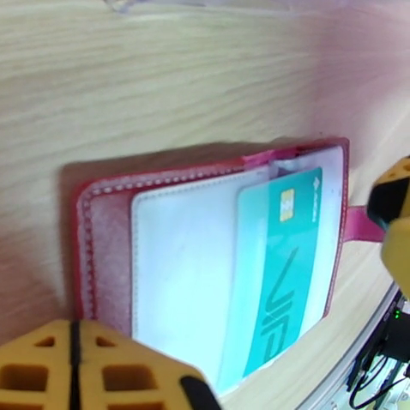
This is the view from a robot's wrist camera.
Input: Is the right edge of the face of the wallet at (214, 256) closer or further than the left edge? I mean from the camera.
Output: Further.
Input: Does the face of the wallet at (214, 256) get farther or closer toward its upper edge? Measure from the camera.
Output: Closer.
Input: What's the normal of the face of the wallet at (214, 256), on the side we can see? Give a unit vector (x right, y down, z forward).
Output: (0.65, 0.16, -0.75)
